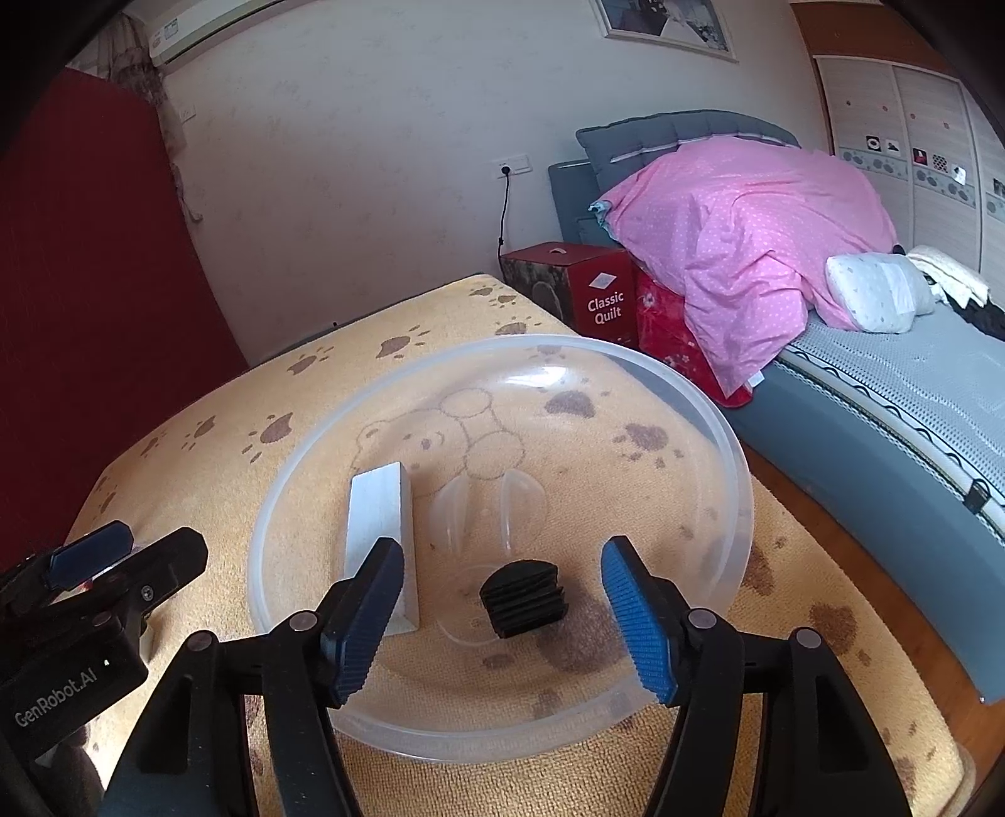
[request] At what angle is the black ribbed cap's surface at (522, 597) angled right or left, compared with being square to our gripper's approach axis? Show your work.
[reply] Normal (right, down, forward): (0.03, -0.39, -0.92)
Fingers: (0.00, -0.17, 0.99)
Result: 2 deg right
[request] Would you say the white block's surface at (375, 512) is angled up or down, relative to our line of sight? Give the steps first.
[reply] Normal (right, down, forward): (-0.24, -0.78, -0.57)
Result: up
